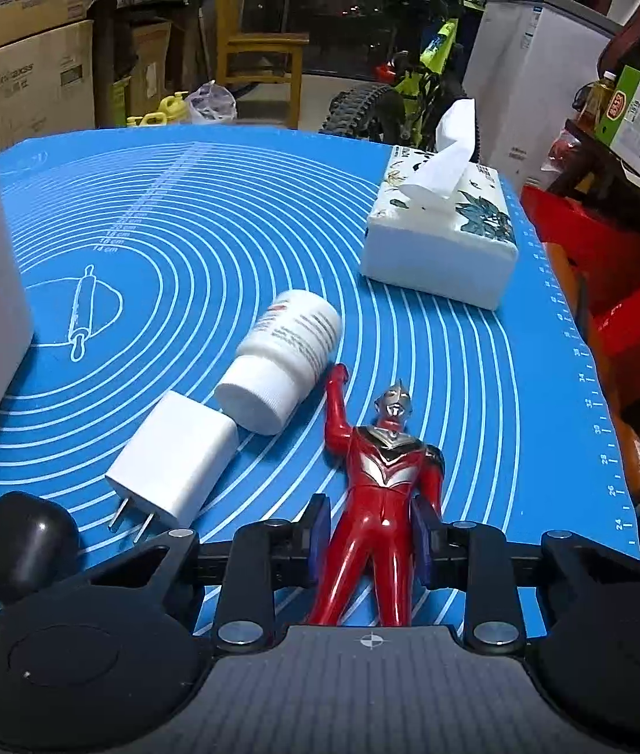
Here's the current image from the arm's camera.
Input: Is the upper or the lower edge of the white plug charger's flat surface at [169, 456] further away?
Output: upper
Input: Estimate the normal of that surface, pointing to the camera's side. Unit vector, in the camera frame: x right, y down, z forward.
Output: [0.09, -0.64, -0.76]
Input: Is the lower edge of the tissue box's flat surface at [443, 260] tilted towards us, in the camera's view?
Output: no
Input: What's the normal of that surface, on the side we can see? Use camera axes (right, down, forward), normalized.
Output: [-0.24, 0.70, -0.67]
